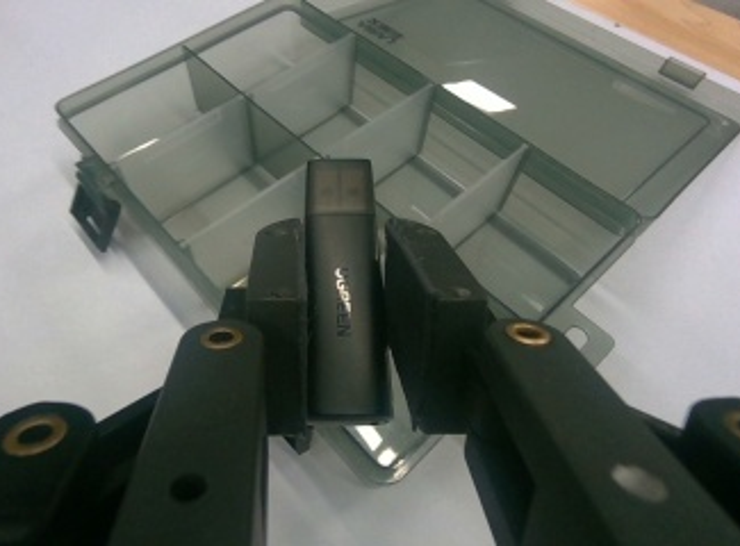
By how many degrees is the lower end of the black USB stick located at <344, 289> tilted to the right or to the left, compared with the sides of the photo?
2 degrees to the right.
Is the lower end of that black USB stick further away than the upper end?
No.
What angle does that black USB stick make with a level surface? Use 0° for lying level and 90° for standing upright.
0 degrees.
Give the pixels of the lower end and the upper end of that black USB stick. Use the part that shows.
<349, 422> and <339, 159>
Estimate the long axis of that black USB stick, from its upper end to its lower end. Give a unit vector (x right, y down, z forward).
x=0.06, y=0.86, z=-0.51
